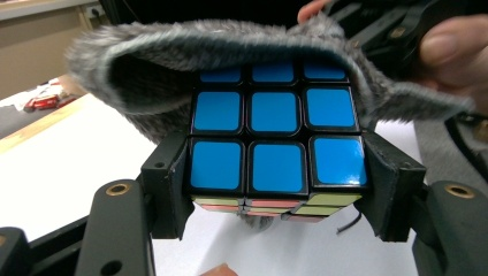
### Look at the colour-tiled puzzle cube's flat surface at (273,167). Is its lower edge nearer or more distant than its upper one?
nearer

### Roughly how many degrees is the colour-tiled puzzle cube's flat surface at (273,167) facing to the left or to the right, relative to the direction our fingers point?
left by 6°

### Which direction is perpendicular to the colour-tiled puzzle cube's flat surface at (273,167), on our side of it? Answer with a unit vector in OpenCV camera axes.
(-0.08, -0.39, -0.92)

